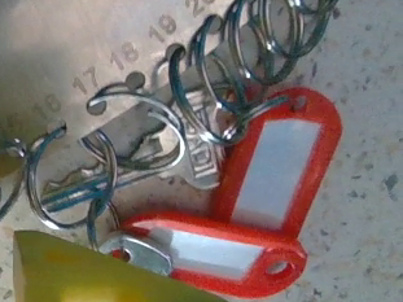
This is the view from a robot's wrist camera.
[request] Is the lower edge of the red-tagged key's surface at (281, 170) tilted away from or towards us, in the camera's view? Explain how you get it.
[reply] Normal (right, down, forward): (0.35, 0.37, -0.86)
Result: Away from us
